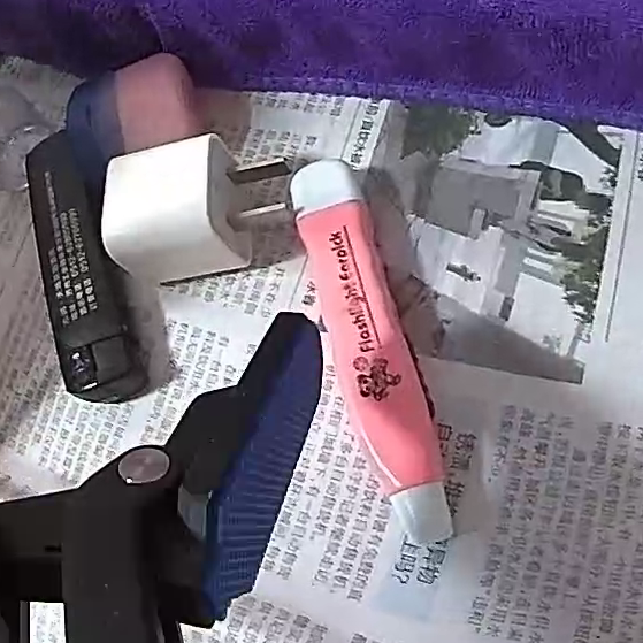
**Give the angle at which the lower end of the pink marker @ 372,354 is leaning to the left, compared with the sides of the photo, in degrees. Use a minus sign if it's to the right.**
-18

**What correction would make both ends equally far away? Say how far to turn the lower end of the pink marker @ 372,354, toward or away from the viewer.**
turn it 20 deg away from the viewer

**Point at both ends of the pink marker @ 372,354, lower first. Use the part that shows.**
440,541 and 313,162

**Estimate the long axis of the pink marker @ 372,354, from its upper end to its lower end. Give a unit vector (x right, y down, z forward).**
x=0.25, y=0.89, z=-0.37

